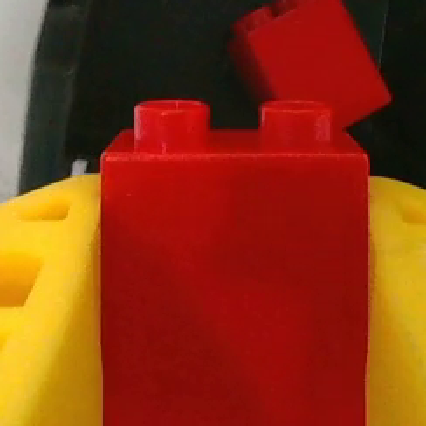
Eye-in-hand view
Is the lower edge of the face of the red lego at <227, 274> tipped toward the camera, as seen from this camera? Nope
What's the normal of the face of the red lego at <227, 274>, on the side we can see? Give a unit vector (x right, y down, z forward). x=-0.02, y=0.31, z=-0.95
